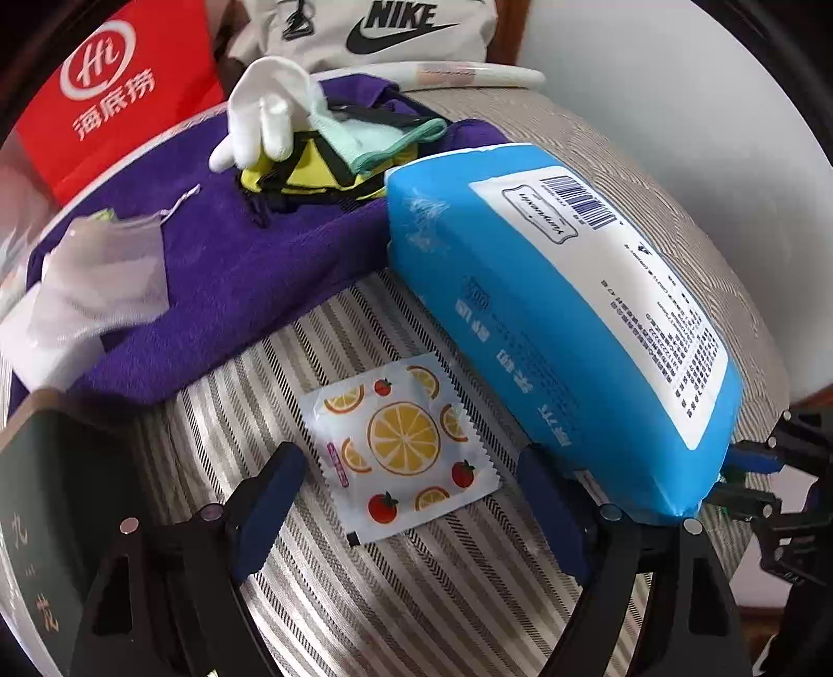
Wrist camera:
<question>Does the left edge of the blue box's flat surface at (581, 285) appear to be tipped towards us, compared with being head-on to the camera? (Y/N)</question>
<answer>Y</answer>
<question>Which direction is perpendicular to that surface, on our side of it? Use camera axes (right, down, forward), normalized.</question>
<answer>(0.08, -0.43, -0.90)</answer>
